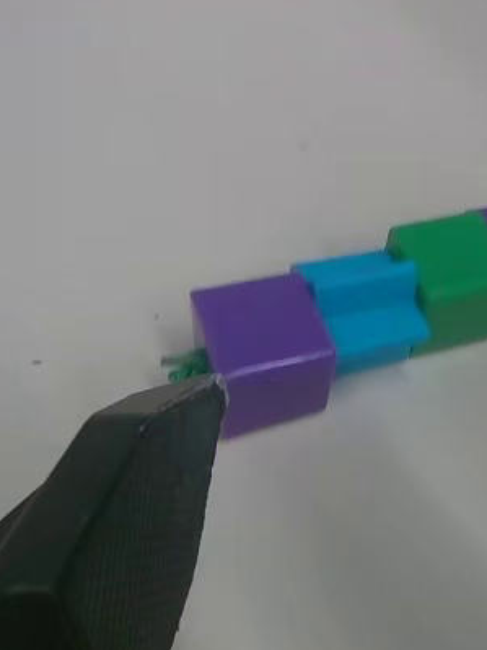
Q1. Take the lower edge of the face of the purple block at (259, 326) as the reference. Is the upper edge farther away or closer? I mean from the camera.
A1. Farther away.

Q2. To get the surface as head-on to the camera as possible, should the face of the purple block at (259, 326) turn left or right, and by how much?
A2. Turn it left by 1°.

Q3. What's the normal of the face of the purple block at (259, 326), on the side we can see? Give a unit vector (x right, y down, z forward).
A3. x=0.00, y=-0.61, z=-0.79

